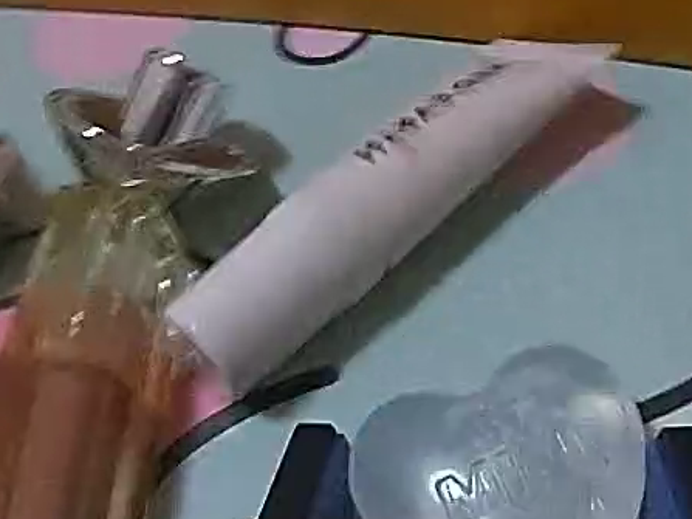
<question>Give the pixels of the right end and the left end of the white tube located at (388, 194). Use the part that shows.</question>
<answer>(583, 32) and (195, 358)</answer>
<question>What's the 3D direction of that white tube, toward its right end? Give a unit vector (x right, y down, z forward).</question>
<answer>x=0.71, y=-0.61, z=0.35</answer>
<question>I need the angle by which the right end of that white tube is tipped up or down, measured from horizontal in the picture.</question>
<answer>40 degrees up</answer>
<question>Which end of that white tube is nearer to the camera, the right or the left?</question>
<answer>left</answer>
